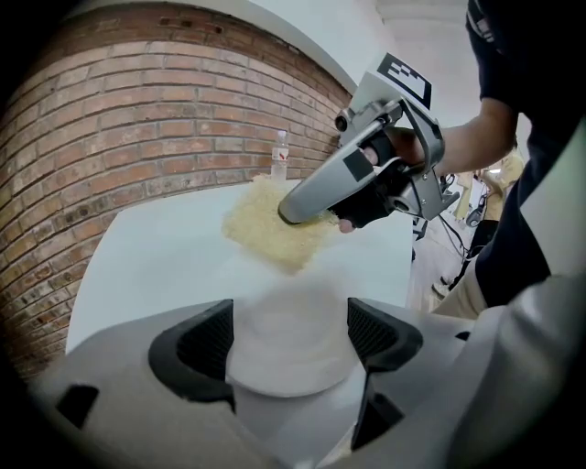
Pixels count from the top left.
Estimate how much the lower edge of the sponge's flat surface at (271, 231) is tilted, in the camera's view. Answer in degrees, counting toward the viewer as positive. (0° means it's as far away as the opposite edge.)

8

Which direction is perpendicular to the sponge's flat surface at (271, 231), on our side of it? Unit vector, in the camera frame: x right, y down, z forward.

x=0.17, y=-0.11, z=-0.98

